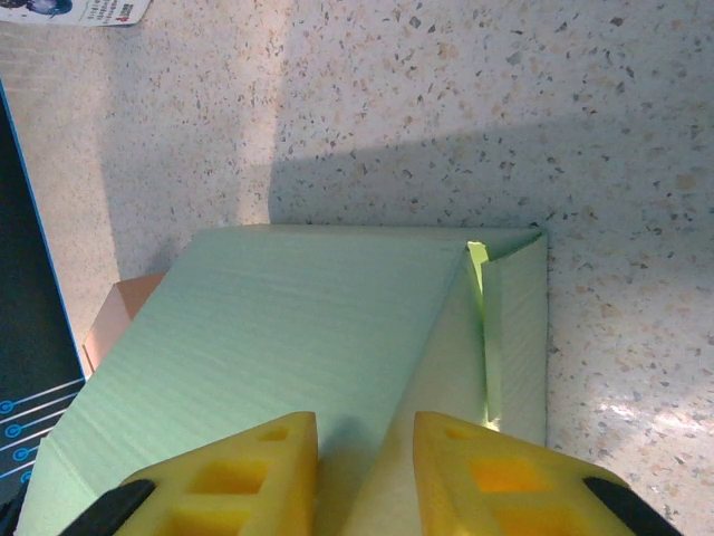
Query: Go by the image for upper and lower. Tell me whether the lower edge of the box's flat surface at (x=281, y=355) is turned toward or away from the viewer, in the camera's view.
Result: toward
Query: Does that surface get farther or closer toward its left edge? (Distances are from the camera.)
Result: farther
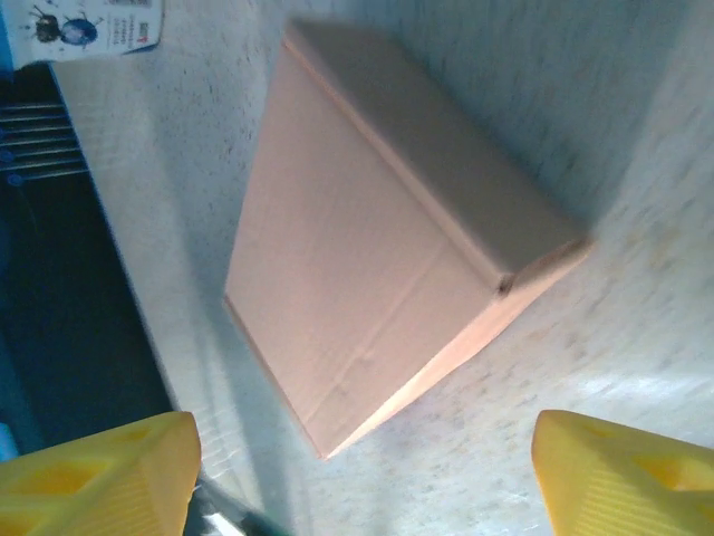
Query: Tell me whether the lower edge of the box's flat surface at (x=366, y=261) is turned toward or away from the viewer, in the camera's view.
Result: away
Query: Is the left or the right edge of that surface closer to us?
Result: right
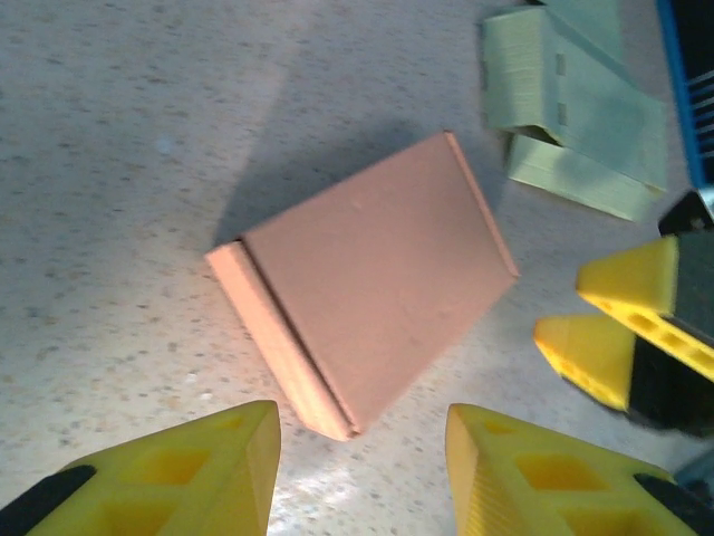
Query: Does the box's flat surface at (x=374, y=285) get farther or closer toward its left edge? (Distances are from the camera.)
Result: closer
